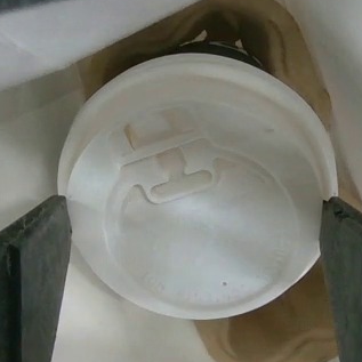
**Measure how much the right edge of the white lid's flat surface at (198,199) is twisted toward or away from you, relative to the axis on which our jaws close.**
0 degrees

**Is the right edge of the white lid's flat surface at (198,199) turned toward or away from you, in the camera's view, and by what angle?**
0 degrees

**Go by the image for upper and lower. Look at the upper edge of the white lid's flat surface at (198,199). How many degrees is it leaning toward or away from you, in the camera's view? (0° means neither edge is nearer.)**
Toward me by 26 degrees

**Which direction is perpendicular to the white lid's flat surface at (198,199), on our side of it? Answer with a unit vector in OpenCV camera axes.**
(-0.04, 0.40, -0.92)

